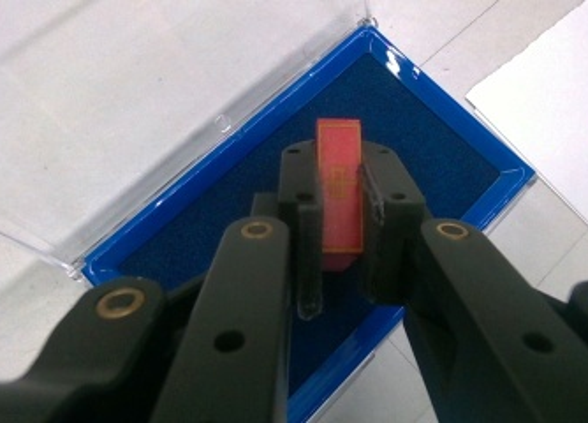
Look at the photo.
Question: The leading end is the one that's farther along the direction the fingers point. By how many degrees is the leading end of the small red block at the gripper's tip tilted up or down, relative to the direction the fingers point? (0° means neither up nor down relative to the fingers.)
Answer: 62° up.

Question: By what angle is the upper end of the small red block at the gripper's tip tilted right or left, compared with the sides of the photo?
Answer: 3° left.

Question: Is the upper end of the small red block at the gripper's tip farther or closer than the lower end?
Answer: Farther.

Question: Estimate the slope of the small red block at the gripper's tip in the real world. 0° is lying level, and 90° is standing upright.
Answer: 2°.

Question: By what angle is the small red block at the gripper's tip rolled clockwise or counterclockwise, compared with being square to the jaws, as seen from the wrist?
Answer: 3° counterclockwise.

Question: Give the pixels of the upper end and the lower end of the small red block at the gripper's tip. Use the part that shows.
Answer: column 336, row 117 and column 346, row 270

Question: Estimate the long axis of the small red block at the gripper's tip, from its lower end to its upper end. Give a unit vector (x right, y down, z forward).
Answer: x=-0.03, y=-0.98, z=0.19

